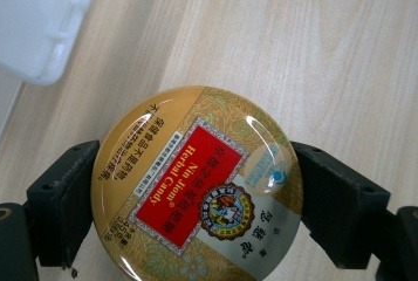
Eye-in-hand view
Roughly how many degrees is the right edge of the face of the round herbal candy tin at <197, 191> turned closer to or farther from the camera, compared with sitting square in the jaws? 0°
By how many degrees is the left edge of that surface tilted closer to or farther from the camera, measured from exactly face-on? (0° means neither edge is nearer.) Closer to the camera by 6°
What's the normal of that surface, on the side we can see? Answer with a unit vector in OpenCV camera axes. [0.15, -0.08, -0.99]
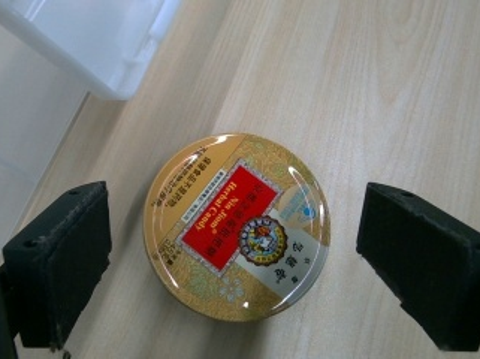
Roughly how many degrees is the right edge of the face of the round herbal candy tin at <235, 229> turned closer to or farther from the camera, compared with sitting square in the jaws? Farther from the camera by 3°
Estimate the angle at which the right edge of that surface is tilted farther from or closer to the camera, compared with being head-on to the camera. Farther from the camera by 8°
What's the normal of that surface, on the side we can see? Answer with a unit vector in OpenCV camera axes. [0.15, -0.25, -0.96]
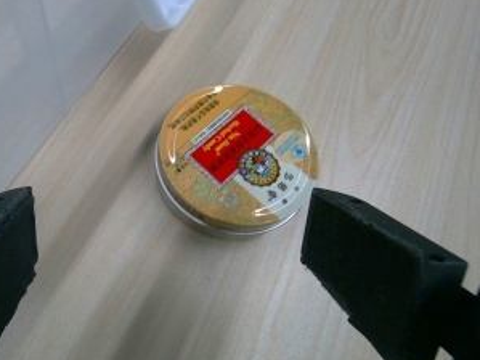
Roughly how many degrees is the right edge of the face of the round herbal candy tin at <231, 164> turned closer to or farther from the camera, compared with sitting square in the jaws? Farther from the camera by 2°
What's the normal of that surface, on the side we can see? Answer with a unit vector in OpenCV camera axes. [0.29, -0.42, -0.86]
